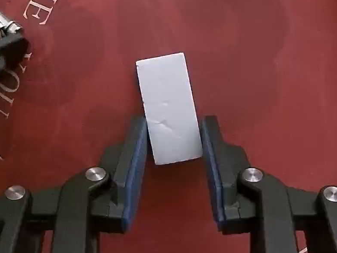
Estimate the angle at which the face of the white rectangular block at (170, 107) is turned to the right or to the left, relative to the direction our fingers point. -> 0°
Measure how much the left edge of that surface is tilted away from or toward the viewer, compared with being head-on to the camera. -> 0°
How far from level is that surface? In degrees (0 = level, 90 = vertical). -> 5°
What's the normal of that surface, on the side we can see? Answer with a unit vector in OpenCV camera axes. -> (-0.01, 0.02, -1.00)
